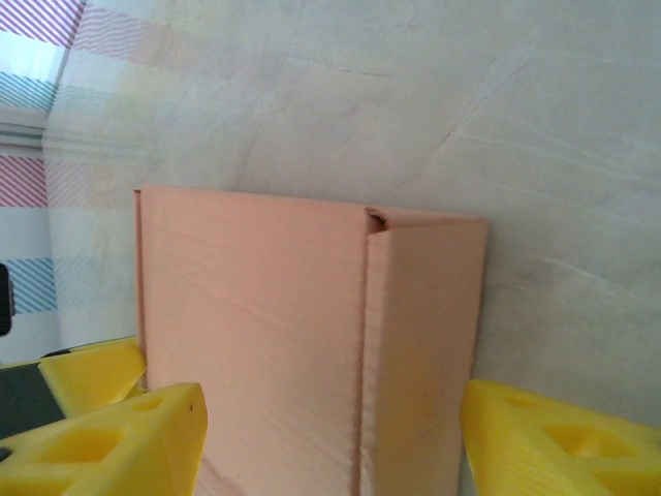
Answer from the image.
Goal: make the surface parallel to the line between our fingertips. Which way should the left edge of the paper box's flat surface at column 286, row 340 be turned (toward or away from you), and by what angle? turn it toward me by 48°
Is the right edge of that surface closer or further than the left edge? closer
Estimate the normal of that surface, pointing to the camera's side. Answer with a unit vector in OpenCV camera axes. [-0.74, 0.06, -0.67]
